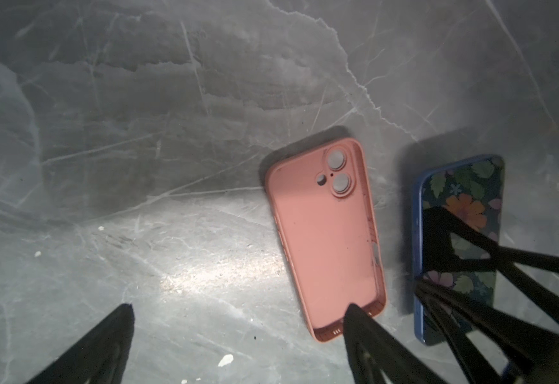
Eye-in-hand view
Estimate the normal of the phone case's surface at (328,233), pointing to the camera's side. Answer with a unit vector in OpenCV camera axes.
[0.37, 0.18, -0.91]
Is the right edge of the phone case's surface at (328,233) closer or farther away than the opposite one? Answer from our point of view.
farther away
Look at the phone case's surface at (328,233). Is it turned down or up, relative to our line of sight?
down
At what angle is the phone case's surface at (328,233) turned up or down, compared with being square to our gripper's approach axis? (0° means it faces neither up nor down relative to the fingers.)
16° up
